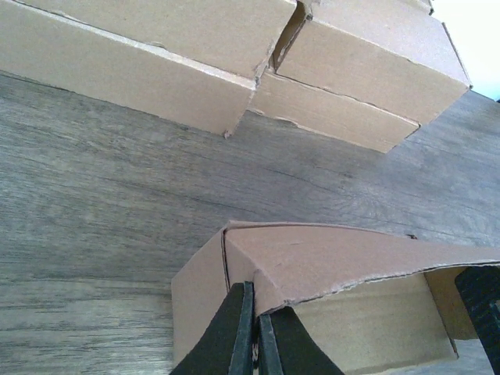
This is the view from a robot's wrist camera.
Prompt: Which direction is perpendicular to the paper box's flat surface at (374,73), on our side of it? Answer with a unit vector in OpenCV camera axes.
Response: (0.05, 0.86, -0.51)

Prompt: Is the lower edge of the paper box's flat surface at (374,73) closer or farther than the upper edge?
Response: farther

